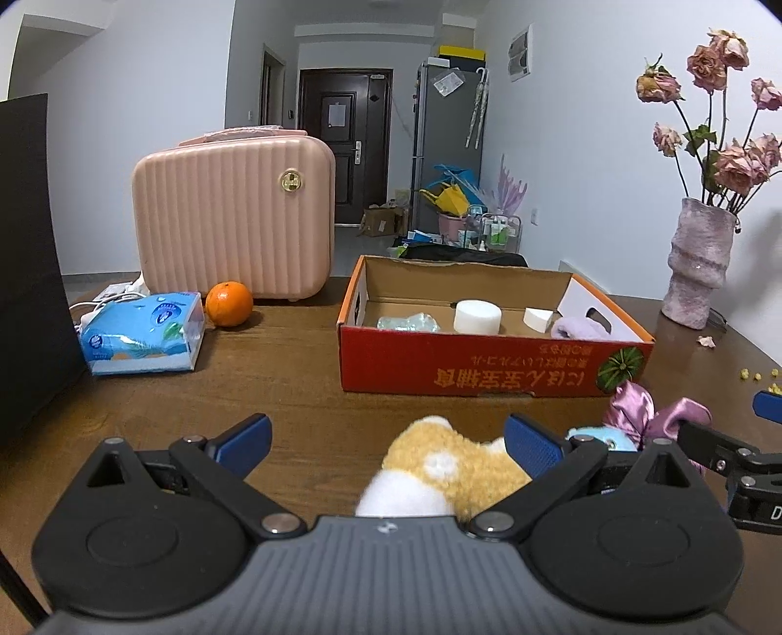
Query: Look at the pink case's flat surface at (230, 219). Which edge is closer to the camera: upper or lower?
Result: the upper edge
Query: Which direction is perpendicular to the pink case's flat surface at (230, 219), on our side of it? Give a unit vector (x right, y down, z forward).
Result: x=0.07, y=0.43, z=-0.90
